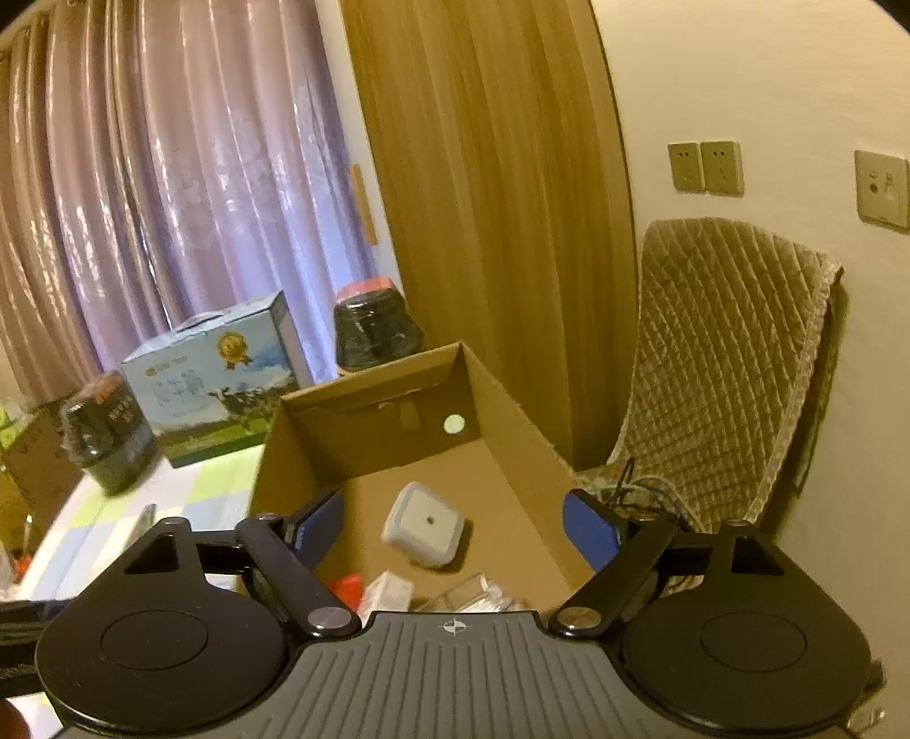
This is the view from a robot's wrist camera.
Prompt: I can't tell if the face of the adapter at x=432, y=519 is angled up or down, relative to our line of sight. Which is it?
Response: Up

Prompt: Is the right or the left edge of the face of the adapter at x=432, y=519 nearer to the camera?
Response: The left edge

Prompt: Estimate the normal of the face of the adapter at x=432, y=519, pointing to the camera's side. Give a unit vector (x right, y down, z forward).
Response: [0.50, -0.68, -0.54]

